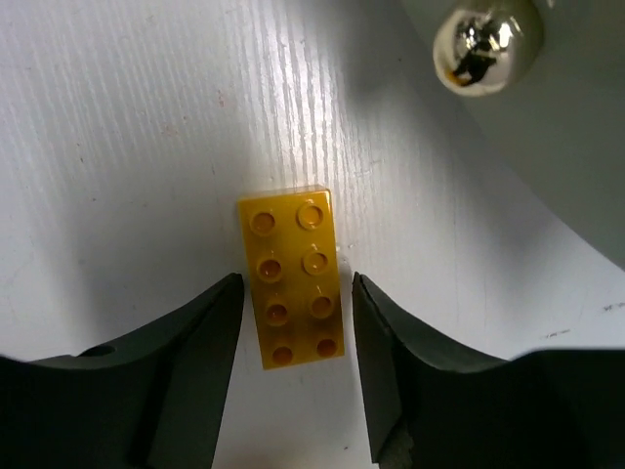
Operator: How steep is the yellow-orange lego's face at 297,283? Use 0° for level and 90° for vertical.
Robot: 2 deg
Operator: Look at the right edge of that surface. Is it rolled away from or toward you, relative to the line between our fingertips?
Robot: Away from me
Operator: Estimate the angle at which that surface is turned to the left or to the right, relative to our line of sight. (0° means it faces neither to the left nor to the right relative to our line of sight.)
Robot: To the right by 6 deg
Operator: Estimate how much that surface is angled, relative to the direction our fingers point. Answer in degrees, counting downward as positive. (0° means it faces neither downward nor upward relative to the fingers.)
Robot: -39
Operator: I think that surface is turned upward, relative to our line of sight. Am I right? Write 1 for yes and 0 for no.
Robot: 0
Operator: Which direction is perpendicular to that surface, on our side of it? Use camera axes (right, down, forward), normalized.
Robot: [0.14, 0.19, -0.97]
